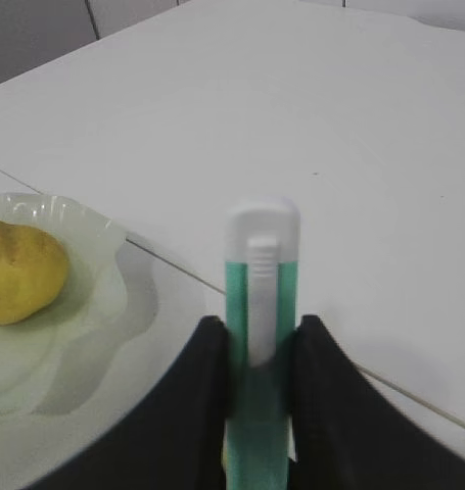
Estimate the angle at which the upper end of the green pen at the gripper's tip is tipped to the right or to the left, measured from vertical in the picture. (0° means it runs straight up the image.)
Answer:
to the right by 1 degree
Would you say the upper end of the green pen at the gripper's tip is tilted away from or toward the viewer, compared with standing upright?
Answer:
away from the viewer
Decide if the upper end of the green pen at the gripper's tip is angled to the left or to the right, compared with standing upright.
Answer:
to the right
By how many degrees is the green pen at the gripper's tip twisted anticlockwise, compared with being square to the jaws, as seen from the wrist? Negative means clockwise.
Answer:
-1
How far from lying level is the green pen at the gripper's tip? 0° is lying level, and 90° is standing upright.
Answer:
65 degrees
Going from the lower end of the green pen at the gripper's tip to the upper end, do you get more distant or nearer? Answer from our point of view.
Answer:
nearer
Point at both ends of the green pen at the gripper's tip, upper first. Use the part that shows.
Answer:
<262, 198> and <257, 489>
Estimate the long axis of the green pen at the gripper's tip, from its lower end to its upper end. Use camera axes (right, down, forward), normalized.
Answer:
[0.00, -0.95, -0.32]
